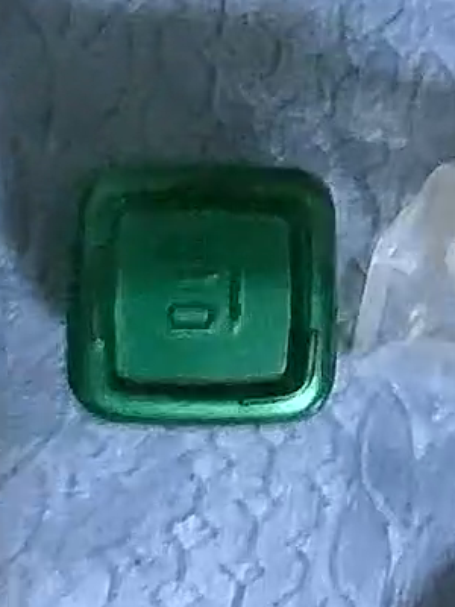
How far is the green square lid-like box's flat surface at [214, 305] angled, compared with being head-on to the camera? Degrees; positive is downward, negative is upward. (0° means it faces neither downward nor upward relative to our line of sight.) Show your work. Normal (right, down, forward): (0.09, 0.08, -0.99)
Result: 5
